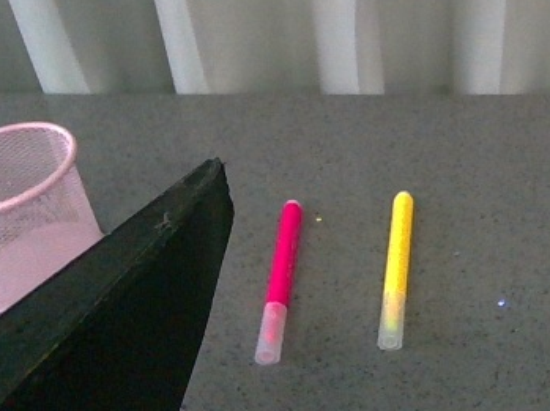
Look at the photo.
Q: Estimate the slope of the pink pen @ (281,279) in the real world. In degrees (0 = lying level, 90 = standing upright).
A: 4°
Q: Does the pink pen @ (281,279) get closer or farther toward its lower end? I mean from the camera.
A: Closer
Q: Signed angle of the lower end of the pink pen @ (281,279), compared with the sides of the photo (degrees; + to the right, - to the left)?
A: -10
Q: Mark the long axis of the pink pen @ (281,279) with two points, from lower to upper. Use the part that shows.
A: (265,365) and (295,200)
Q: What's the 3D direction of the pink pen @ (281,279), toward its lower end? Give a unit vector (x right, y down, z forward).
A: [-0.14, 0.72, -0.68]
